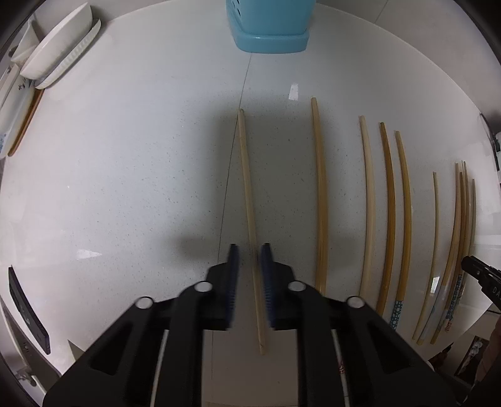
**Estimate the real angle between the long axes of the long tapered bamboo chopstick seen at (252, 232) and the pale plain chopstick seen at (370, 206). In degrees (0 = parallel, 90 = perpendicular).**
10°

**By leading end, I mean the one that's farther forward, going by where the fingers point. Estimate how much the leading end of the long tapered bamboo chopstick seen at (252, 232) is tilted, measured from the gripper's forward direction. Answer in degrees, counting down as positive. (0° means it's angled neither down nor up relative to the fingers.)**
-69

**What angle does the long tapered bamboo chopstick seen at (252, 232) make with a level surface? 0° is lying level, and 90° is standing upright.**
0°

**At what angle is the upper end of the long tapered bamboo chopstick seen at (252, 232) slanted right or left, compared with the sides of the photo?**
6° left

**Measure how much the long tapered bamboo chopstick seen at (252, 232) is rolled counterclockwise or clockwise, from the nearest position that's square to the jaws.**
6° counterclockwise

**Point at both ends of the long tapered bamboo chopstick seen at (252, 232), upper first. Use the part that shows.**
(239, 108) and (264, 354)

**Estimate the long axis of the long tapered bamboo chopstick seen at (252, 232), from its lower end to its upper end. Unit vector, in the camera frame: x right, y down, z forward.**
[-0.10, -0.99, 0.11]

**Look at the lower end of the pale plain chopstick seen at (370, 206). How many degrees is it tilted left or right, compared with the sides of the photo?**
0°

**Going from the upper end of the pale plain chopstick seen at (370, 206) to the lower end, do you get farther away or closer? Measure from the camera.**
closer

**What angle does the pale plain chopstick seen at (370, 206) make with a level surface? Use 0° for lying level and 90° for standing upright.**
0°

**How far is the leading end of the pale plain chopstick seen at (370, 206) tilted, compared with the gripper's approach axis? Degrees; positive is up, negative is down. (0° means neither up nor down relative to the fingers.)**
69

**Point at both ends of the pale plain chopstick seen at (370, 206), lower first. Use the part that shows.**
(361, 297) and (361, 115)

